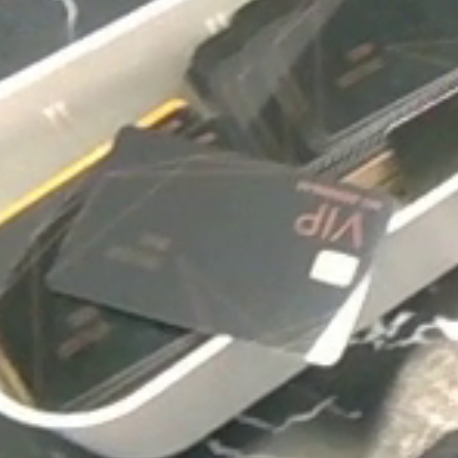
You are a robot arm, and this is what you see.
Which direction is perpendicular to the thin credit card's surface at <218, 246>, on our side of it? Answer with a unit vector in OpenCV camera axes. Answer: (-0.24, -0.41, -0.88)
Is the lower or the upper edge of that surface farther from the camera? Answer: Upper.
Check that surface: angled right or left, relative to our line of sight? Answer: Left.
